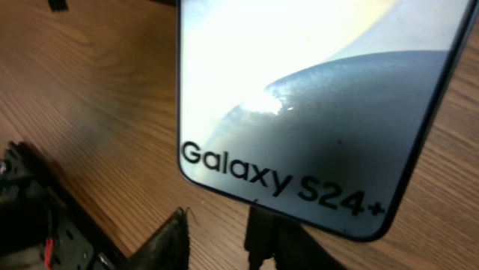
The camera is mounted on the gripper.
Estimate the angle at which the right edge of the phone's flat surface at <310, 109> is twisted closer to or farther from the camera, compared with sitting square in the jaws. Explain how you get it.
Normal (right, down, forward): x=-0.35, y=0.32, z=-0.88
Line between the fingertips: x=1.00, y=0.01, z=0.00
Result: 21 deg closer to the camera.
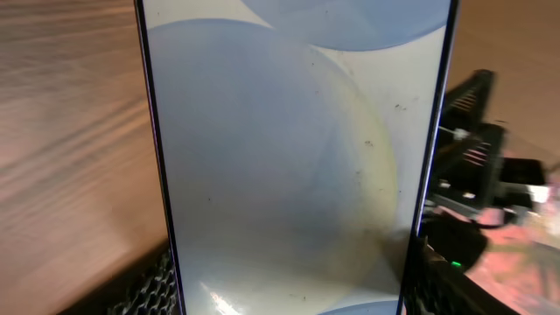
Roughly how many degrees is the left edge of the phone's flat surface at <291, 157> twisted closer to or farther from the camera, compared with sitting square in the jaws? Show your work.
Normal (right, down, forward): x=0.03, y=0.34, z=-0.94
Line between the fingertips: x=1.00, y=0.01, z=0.00
Result: 2 deg closer to the camera.
